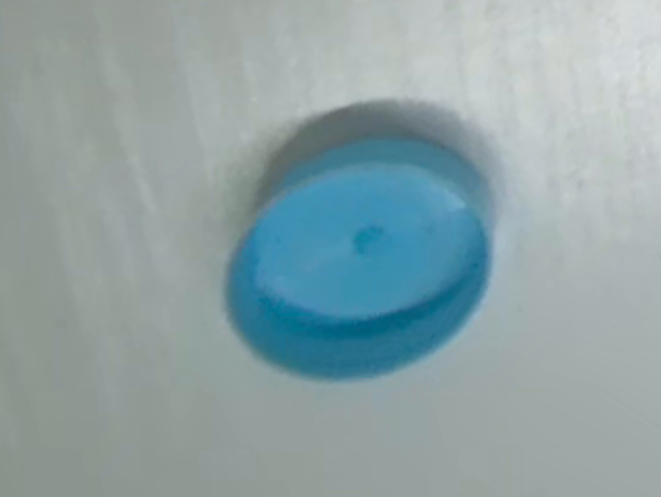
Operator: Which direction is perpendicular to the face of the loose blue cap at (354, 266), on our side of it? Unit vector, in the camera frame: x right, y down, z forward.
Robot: (-0.10, 0.53, -0.84)
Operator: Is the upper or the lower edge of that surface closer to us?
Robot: upper
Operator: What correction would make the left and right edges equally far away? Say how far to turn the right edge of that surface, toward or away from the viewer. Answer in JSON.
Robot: {"turn": "away", "degrees": 6}
